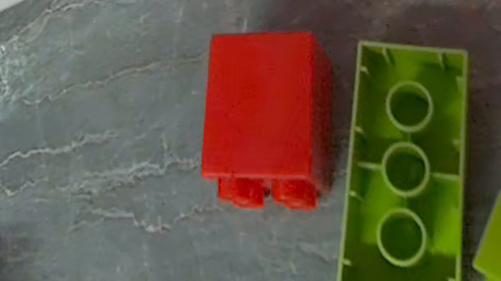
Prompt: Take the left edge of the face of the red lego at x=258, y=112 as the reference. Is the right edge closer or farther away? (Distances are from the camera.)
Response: Closer

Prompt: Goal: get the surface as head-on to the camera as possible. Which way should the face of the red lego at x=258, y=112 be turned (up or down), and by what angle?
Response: Turn it 12° down

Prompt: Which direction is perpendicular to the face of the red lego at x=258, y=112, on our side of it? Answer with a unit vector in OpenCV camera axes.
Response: x=-0.27, y=-0.17, z=-0.95

